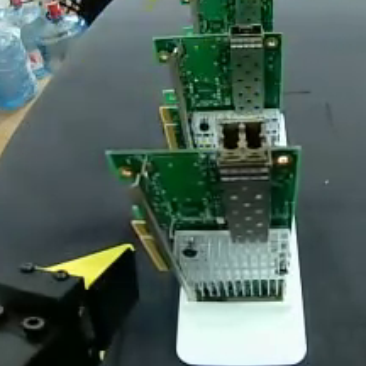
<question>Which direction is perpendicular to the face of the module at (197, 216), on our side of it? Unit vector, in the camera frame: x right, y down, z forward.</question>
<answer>[-0.13, 0.73, -0.68]</answer>
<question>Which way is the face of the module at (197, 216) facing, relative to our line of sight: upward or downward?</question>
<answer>down</answer>
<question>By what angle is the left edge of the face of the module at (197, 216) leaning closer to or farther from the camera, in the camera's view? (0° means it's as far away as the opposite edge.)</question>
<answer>farther by 9 deg</answer>
